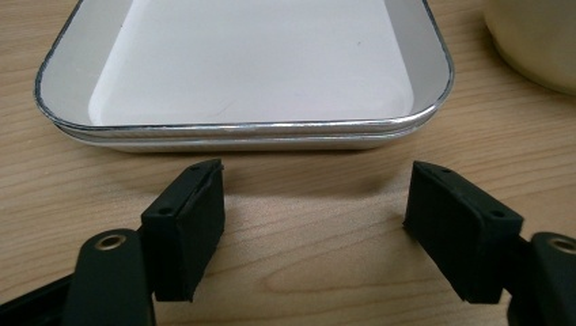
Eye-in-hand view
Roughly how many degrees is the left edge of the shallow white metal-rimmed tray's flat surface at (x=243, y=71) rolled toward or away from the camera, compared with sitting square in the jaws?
0°
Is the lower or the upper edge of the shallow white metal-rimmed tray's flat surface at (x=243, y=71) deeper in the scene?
upper
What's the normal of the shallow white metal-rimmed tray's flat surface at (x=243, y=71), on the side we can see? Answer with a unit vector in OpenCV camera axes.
[-0.01, -0.49, -0.87]
